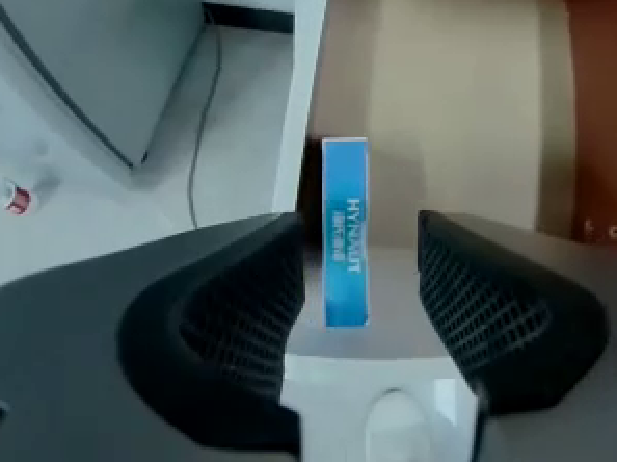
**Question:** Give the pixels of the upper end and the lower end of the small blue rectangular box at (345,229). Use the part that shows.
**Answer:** (347,138) and (344,328)

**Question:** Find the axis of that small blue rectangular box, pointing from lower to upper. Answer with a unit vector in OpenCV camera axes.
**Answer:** x=0.02, y=-0.97, z=-0.22

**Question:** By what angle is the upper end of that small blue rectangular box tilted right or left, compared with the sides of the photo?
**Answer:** 1 degree right.

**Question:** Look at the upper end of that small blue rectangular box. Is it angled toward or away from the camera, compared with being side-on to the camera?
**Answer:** Toward.

